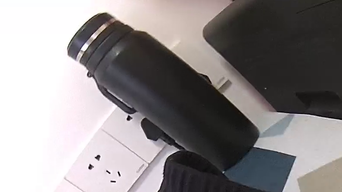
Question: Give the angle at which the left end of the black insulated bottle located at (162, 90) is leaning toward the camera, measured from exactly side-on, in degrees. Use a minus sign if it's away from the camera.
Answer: 1

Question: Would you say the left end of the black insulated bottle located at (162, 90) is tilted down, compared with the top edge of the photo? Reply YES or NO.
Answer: NO

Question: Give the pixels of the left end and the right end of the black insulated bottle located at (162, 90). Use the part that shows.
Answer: (77, 31) and (242, 159)

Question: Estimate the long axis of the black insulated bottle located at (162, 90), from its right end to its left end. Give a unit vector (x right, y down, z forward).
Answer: x=-0.75, y=-0.65, z=-0.05

